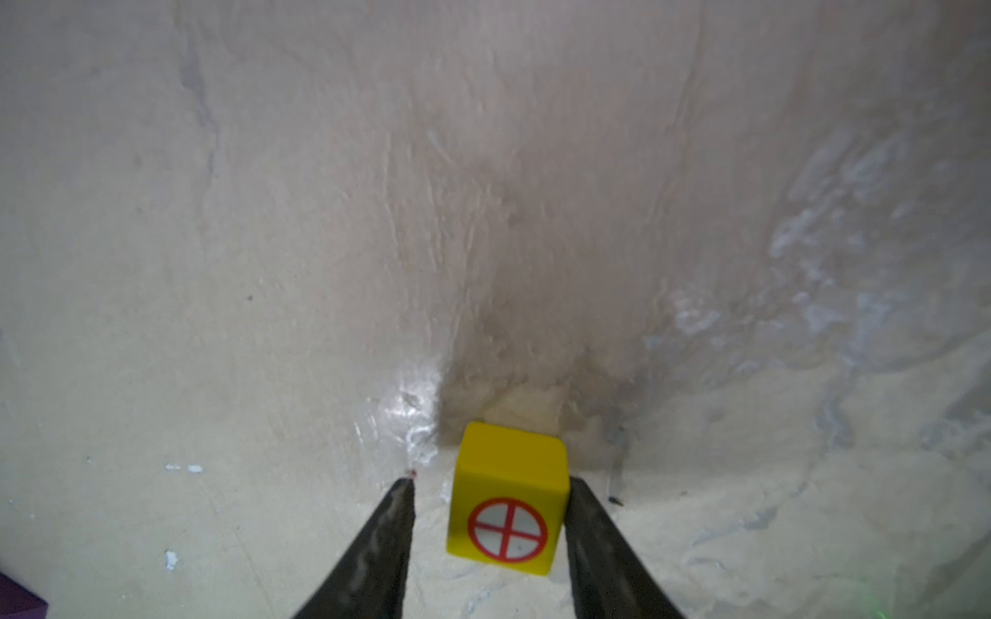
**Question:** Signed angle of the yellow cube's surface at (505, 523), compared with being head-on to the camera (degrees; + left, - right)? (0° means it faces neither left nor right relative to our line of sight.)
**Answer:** 5

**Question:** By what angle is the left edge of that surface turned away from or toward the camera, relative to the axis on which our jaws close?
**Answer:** 6° away

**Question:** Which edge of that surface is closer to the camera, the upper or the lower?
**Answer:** Upper

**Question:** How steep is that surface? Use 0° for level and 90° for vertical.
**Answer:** 5°

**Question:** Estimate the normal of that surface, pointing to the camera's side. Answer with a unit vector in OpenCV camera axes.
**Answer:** [-0.08, 0.24, -0.97]

